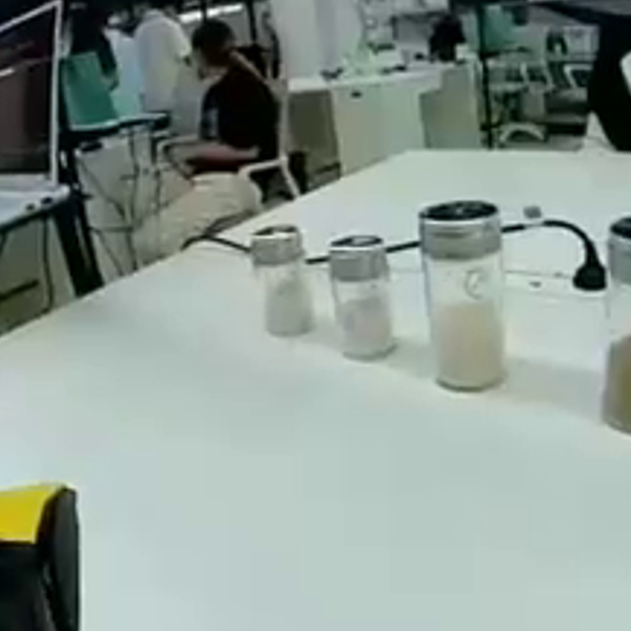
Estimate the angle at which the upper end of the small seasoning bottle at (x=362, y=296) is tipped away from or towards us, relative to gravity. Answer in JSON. {"direction": "away", "degrees": 2}
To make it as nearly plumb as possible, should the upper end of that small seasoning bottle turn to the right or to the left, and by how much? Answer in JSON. {"turn": "none", "degrees": 0}
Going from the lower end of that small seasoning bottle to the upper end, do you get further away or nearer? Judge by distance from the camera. nearer
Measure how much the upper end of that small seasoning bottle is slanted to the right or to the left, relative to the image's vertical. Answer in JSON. {"direction": "left", "degrees": 8}
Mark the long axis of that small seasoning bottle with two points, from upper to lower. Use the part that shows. (x=354, y=235) and (x=370, y=357)
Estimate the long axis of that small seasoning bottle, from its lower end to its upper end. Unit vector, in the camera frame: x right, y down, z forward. x=-0.15, y=-0.91, z=-0.38
